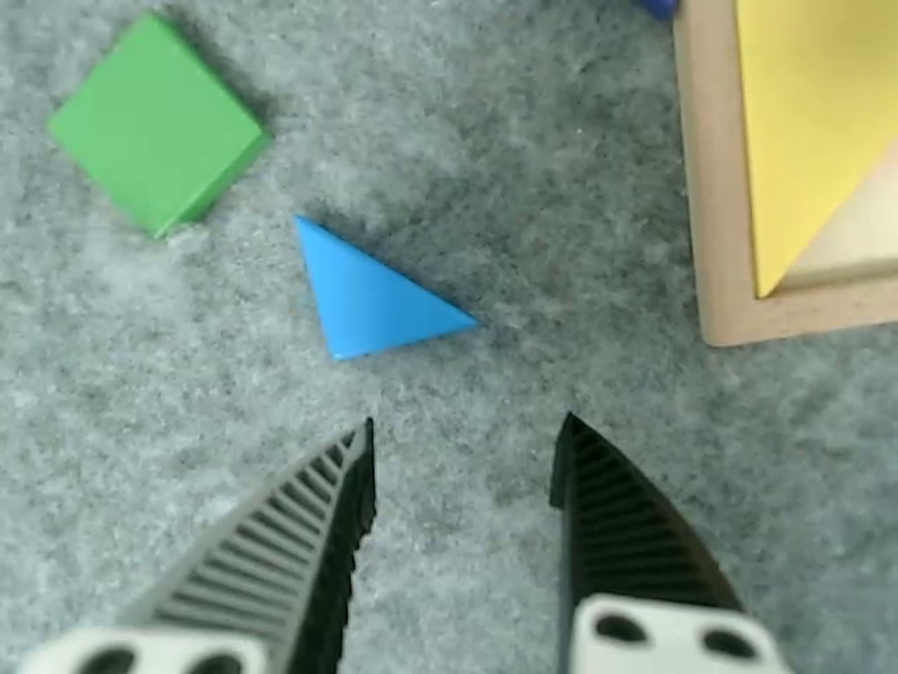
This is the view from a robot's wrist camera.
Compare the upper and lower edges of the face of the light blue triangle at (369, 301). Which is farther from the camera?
the lower edge
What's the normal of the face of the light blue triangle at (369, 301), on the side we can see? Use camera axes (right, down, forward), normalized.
x=0.04, y=0.22, z=-0.98
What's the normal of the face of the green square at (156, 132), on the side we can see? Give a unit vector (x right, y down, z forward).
x=0.00, y=0.22, z=-0.98
